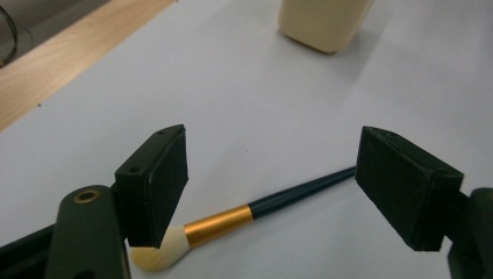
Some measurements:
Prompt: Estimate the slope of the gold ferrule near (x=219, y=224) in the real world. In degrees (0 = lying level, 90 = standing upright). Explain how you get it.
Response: Ends: left (x=186, y=237); right (x=251, y=212)
Axis, right to left (right, down, forward): x=-0.92, y=0.29, z=-0.26
Up: x=0.04, y=-0.51, z=-0.86
Result: 2°

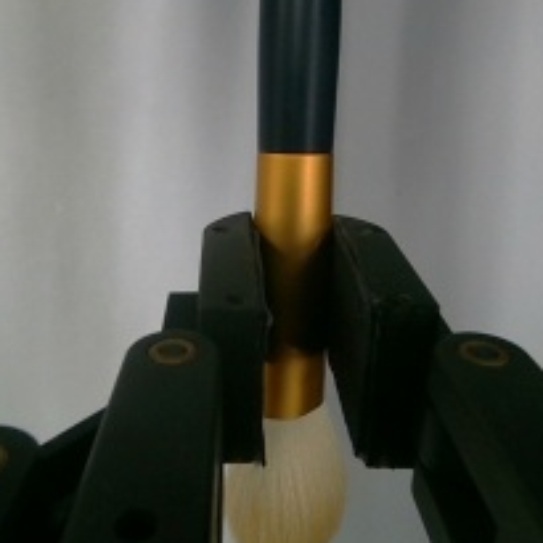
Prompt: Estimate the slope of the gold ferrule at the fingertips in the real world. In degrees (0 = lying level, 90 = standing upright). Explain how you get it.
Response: Ends: lower (x=298, y=417); upper (x=293, y=154)
Axis, upper to lower (right, down, forward): x=0.03, y=0.96, z=0.28
Up: x=0.16, y=0.05, z=-0.99
Result: 13°

